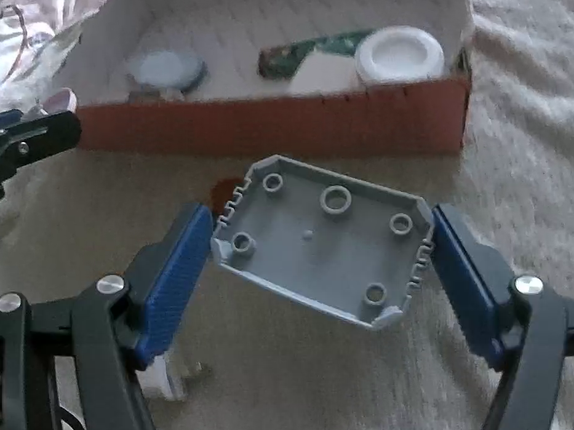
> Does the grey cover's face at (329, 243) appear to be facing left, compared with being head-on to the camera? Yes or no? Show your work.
Normal (right, down, forward): x=-0.26, y=-0.35, z=-0.90
Result: yes
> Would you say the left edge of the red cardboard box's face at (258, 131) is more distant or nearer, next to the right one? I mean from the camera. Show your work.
Normal (right, down, forward): x=-0.17, y=0.92, z=-0.36
Result: more distant
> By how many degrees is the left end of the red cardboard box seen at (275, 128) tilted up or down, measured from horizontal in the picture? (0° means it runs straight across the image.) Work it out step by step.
Ends: left (79, 133); right (472, 120)
Result: down by 2°
